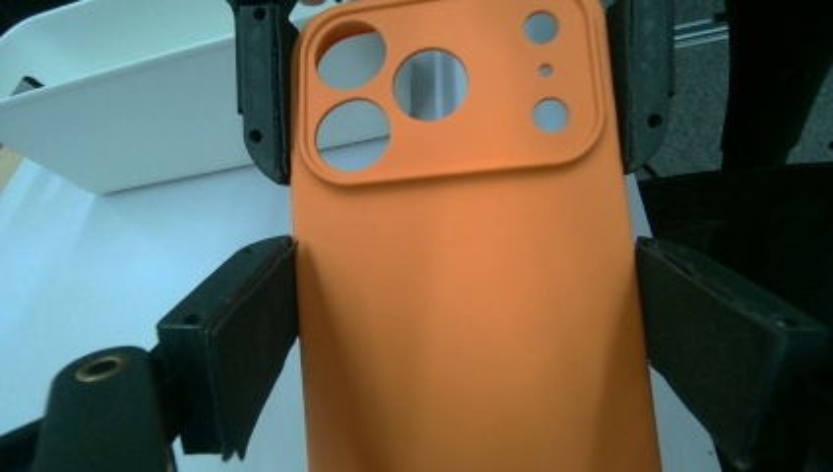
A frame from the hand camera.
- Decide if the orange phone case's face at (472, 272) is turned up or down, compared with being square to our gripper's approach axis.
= Up
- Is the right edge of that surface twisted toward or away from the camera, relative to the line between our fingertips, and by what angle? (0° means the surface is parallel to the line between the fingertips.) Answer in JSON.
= {"direction": "toward", "degrees": 6}
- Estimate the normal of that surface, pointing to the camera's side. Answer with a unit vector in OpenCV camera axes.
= [-0.11, -0.10, -0.99]
